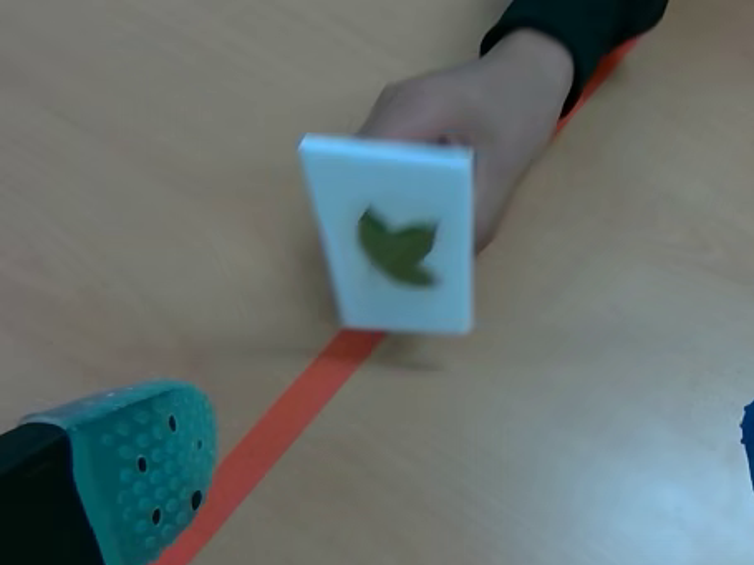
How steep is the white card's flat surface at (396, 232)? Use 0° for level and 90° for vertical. 73 deg.
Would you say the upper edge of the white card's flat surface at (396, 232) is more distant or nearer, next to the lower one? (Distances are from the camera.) Nearer.
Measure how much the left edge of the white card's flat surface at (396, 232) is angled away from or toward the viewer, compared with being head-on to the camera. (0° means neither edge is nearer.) 13 deg away.
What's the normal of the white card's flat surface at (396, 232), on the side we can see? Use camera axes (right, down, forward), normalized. (-0.20, 0.62, -0.75)
